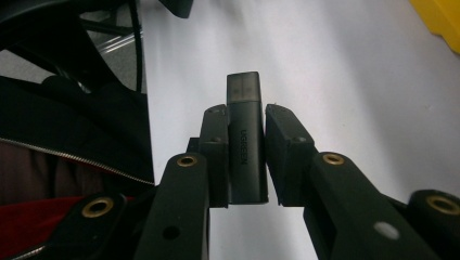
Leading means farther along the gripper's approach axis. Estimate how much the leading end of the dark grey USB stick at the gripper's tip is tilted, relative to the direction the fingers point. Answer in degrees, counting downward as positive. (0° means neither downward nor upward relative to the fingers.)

-55

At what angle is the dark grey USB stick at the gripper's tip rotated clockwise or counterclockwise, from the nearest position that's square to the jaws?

4 degrees CCW

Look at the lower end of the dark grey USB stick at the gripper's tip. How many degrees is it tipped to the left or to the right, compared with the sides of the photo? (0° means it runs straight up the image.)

4 degrees right

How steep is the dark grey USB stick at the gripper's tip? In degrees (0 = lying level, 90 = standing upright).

3 degrees

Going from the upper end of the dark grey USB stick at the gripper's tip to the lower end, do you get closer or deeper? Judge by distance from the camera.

Closer

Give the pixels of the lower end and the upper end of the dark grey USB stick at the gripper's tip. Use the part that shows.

(250, 203) and (241, 72)

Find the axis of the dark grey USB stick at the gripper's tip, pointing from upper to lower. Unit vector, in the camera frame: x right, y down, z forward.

x=0.05, y=0.96, z=-0.29

